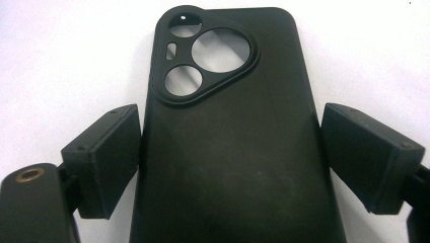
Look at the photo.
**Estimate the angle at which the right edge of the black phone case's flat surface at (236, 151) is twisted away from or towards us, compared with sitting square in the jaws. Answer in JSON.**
{"direction": "towards", "degrees": 1}

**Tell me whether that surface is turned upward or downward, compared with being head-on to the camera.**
up

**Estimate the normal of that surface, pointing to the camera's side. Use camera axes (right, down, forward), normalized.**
(0.00, -0.41, -0.91)

